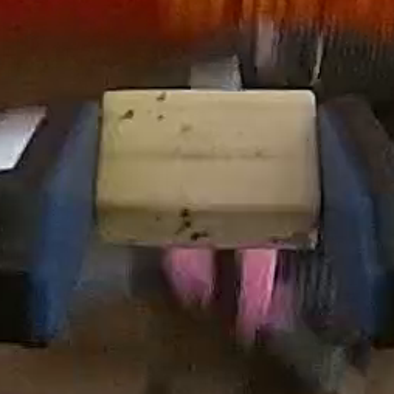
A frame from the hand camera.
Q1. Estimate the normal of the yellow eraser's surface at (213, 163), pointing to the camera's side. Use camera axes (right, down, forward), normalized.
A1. x=-0.04, y=-0.43, z=-0.90

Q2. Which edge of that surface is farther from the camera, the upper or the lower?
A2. The upper edge.

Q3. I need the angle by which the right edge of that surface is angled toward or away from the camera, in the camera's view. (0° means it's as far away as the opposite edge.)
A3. Toward the camera by 2 degrees.

